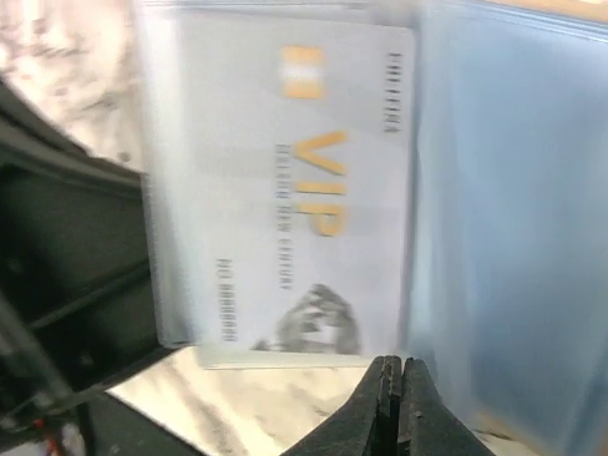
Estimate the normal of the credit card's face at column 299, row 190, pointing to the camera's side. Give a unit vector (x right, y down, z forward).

[-0.15, 0.28, -0.95]

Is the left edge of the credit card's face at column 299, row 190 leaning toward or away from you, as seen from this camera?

Away

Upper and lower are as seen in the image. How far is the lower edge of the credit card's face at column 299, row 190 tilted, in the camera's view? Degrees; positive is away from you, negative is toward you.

13

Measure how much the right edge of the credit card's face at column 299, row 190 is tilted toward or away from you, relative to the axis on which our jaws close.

Away by 3°

